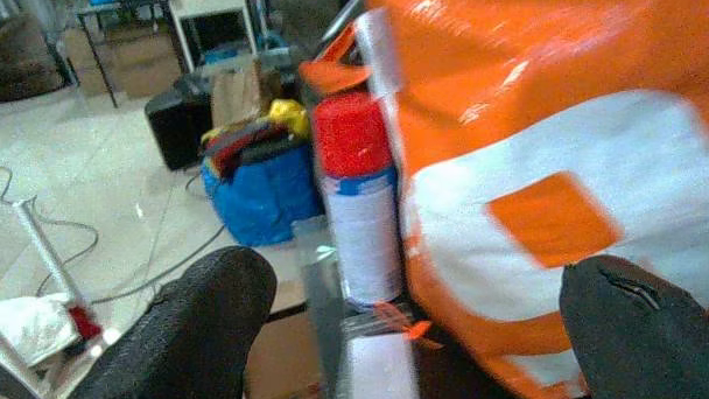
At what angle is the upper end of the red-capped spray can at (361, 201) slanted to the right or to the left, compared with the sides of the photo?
Left by 8 deg
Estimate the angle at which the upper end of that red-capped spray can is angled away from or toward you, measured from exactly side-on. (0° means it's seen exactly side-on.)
Toward by 35 deg
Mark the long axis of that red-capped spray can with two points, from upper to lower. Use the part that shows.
(346, 93) and (375, 305)
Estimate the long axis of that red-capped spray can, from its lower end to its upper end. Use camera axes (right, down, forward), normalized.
(-0.12, -0.83, -0.55)
